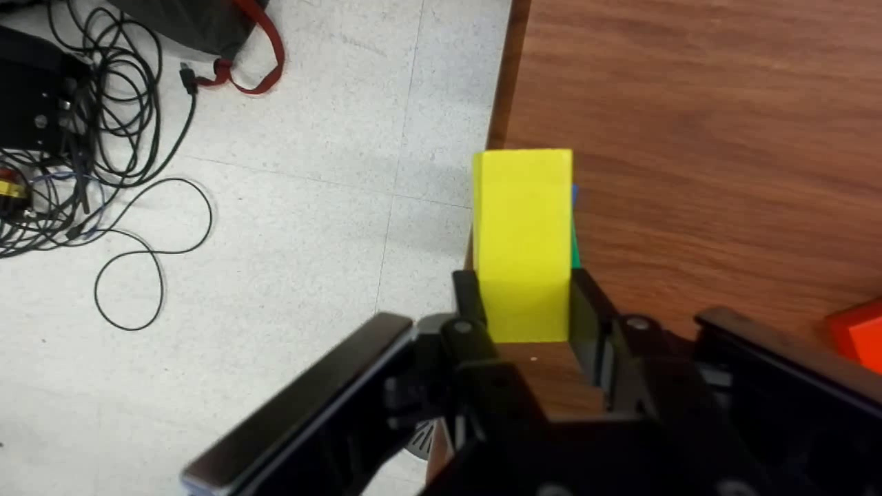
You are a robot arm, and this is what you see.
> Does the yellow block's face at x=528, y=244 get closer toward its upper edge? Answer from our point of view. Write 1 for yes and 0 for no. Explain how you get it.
Normal (right, down, forward): x=-0.04, y=0.16, z=-0.99
Result: 1
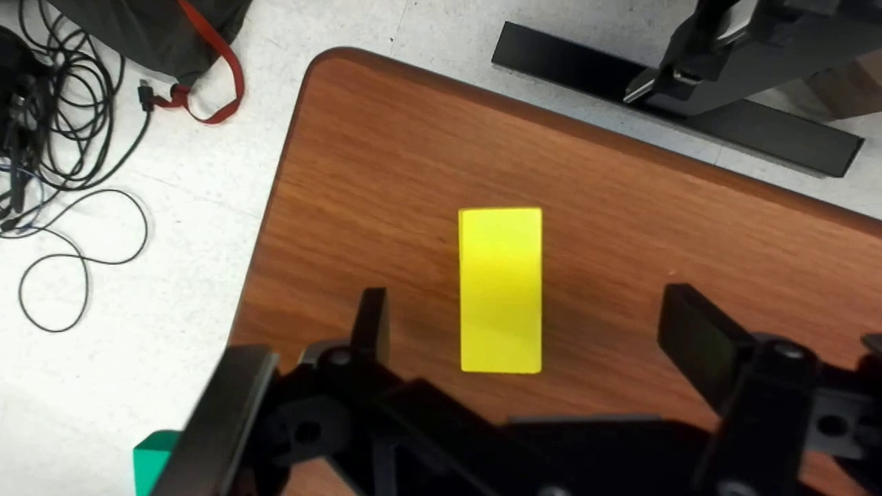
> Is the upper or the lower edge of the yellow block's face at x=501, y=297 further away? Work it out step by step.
Normal (right, down, forward): x=-0.11, y=0.08, z=-0.99
Result: lower
